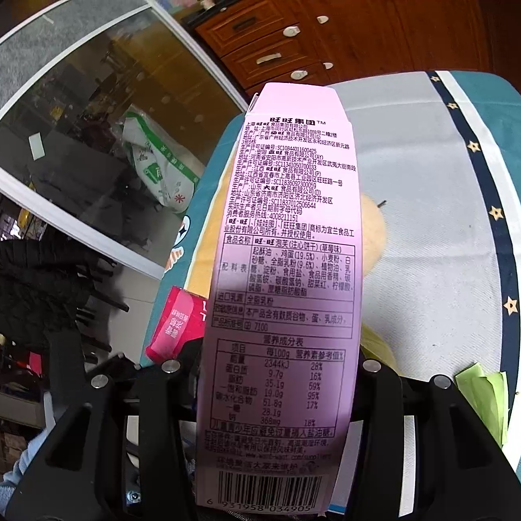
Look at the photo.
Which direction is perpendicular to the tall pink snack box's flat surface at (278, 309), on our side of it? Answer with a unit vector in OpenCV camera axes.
[-0.05, -0.26, -0.96]
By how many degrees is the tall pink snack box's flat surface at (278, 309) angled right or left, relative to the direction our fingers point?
Left by 1°.
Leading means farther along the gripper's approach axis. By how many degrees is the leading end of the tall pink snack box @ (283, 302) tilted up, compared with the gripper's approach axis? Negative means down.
59
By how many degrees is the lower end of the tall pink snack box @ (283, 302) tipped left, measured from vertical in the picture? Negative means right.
5
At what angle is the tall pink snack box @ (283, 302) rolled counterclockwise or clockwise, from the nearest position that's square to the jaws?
Clockwise by 6°.
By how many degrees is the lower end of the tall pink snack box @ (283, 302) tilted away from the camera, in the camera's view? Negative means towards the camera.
-15
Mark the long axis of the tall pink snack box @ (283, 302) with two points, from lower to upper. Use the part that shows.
(260, 516) and (297, 83)
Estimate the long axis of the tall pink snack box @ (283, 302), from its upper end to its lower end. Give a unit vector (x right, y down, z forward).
[-0.10, 0.96, -0.26]
